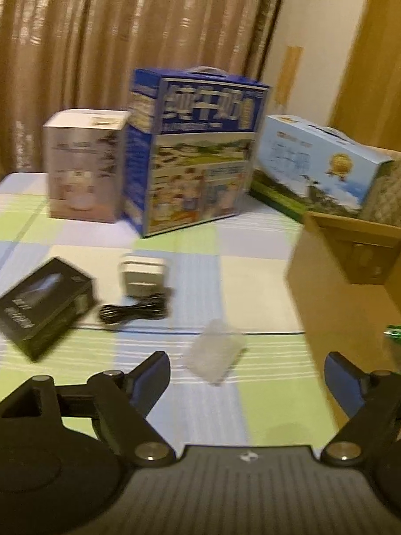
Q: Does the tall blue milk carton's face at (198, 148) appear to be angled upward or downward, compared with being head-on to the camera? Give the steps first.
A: Normal (right, down, forward): (0.57, 0.56, -0.60)
Result: downward
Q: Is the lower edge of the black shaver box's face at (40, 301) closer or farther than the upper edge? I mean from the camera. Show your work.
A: Normal (right, down, forward): (0.17, -0.75, -0.64)
Result: closer
